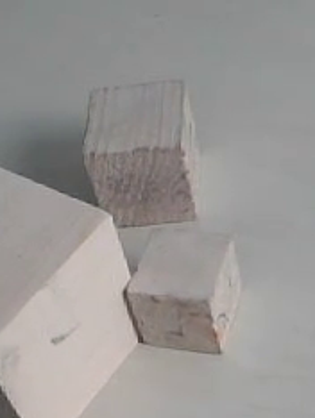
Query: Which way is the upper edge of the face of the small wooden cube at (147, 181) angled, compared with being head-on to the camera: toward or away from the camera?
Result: Toward
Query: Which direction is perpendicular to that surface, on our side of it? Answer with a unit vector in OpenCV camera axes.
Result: [-0.04, 0.71, -0.71]
